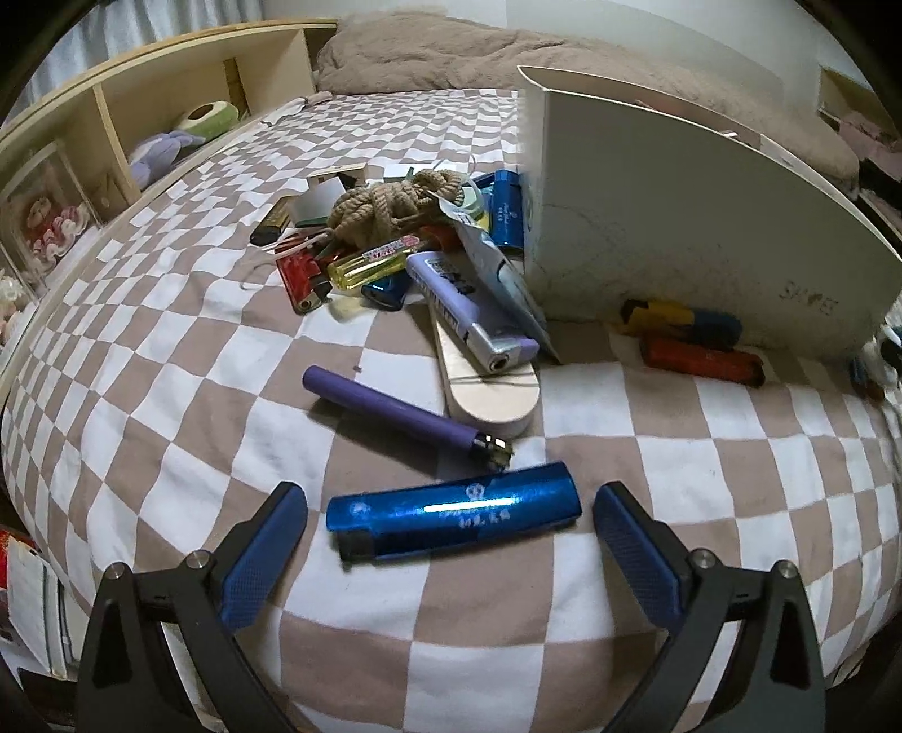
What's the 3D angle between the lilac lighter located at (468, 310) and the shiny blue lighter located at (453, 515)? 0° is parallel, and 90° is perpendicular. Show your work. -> Ends: lower (519, 371); upper (415, 250)
Axis, upper to lower (right, down, forward): (0.46, 0.68, -0.57)
Other ends: right (576, 485); left (327, 534)
Other axis, left to right: (0.98, -0.14, 0.16)
Result: 75 deg.
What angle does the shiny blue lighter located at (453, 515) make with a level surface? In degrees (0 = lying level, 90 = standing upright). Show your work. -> Ends: right (576, 485); left (327, 534)
Axis, left to right (right, down, forward): (0.98, -0.14, 0.16)
Up: (0.00, -0.63, -0.78)
Result: 2 deg.
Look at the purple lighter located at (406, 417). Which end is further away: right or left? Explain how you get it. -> Ends: right (510, 459); left (304, 373)
Axis, left to right (right, down, forward): (0.92, 0.33, -0.22)
Result: The left end.
